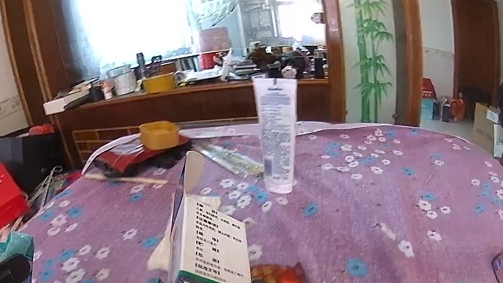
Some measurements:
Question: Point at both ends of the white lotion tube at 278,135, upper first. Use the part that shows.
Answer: 276,77 and 278,193

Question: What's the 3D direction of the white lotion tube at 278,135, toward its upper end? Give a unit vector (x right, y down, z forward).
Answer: (-0.03, -0.97, -0.25)

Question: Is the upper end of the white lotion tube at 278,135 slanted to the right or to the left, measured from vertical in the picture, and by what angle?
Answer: 1 degree to the left

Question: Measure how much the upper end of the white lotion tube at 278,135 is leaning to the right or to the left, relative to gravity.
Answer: 2 degrees to the right

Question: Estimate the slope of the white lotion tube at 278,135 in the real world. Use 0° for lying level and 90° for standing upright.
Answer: 84 degrees

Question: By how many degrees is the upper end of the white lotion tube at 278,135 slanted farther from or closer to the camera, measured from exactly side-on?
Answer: 14 degrees closer to the camera

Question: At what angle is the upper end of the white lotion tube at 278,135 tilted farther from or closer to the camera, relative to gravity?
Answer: 6 degrees farther from the camera

